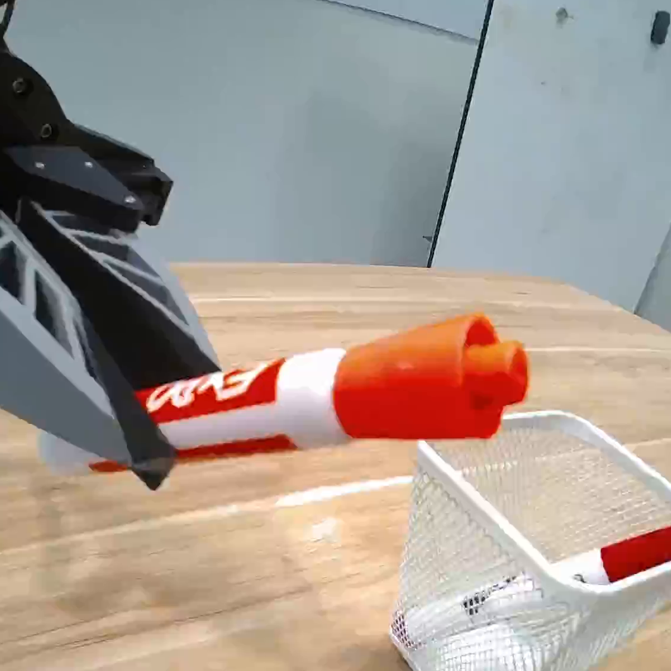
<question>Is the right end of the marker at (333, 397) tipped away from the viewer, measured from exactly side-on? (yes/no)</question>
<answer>No</answer>
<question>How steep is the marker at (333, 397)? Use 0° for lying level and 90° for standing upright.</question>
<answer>29°</answer>
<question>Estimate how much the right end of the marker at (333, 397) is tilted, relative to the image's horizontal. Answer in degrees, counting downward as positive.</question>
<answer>-9</answer>
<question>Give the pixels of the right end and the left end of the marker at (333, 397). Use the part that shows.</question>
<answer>(527, 368) and (145, 428)</answer>
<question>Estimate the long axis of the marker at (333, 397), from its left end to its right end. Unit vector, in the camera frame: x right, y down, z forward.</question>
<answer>(0.82, -0.18, -0.54)</answer>
